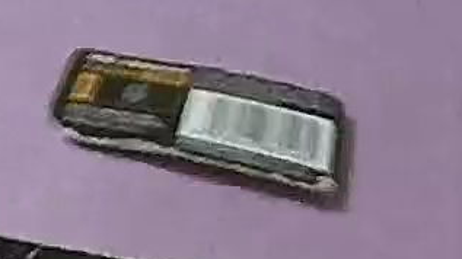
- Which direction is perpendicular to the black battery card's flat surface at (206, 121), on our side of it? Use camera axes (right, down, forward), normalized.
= x=0.16, y=-0.75, z=-0.64
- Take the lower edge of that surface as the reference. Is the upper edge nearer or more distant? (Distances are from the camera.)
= more distant
